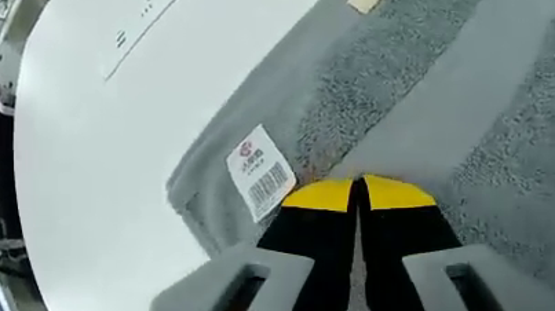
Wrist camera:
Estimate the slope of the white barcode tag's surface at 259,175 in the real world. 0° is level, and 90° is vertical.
4 degrees.
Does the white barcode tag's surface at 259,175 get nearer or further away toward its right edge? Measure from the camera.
Nearer.
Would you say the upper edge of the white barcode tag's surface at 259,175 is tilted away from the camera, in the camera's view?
Yes.
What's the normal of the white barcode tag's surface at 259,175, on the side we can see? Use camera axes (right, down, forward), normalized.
[-0.47, -0.21, -0.86]
